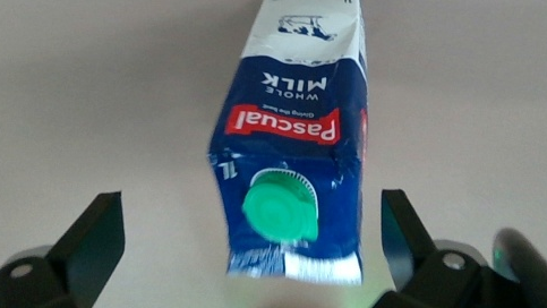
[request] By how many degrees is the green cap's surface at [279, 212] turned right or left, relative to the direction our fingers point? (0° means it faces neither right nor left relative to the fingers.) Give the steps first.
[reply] Normal (right, down, forward): [-0.25, 0.49, -0.84]
Fingers: [0.01, -0.37, 0.93]
Result: Left by 15°.
